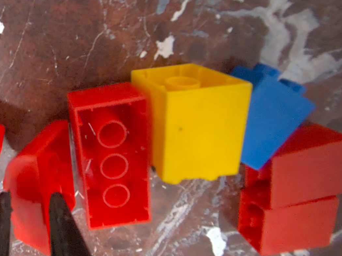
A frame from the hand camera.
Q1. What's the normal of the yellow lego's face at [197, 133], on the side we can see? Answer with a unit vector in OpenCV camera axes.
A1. x=0.45, y=0.46, z=-0.77

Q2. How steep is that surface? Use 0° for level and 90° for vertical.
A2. 3°

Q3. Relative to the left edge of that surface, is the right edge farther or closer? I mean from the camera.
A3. farther

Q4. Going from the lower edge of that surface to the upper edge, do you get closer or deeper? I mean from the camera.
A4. closer

